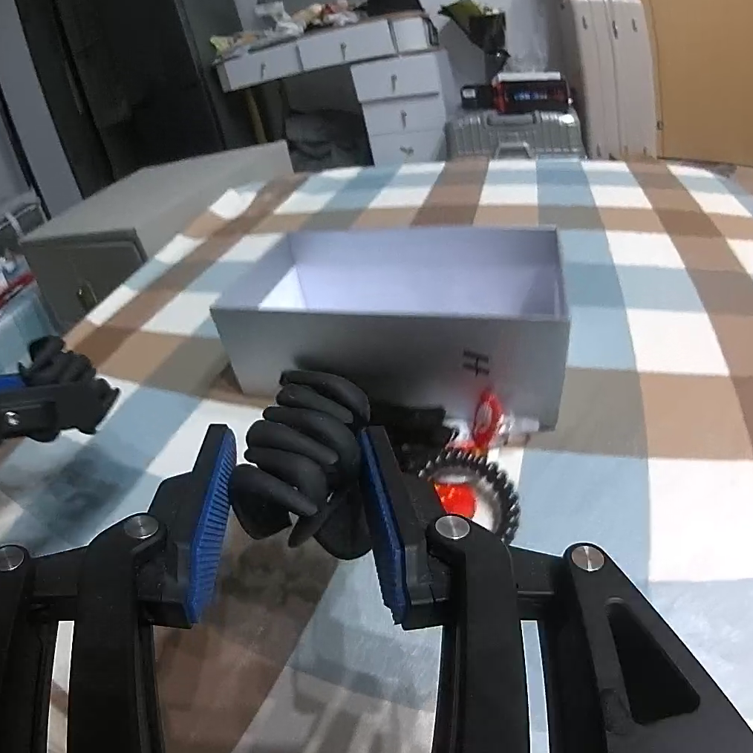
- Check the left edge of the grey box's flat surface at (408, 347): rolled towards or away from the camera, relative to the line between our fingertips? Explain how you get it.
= Normal (right, down, forward): (-0.30, 0.63, -0.71)
Line between the fingertips: (0.99, -0.01, 0.17)
Result: away from the camera
